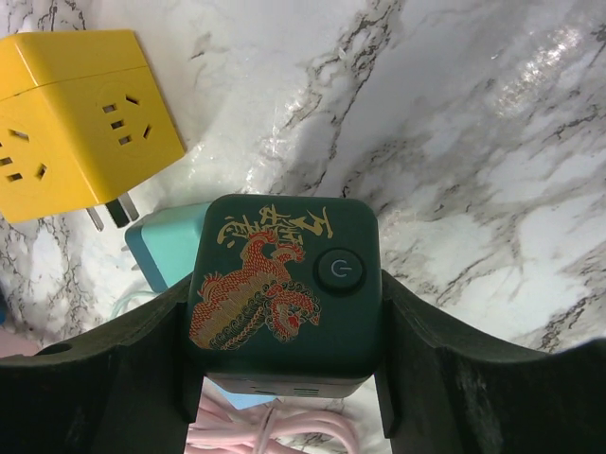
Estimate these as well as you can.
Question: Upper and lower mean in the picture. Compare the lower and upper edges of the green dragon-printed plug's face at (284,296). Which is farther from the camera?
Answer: upper

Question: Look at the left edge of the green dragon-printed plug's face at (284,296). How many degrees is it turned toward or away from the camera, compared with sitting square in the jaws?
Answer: toward by 2 degrees

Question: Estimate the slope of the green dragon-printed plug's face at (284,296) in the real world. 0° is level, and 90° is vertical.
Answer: 56 degrees

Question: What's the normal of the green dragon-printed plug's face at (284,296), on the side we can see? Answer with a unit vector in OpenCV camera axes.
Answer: (0.02, -0.43, -0.90)

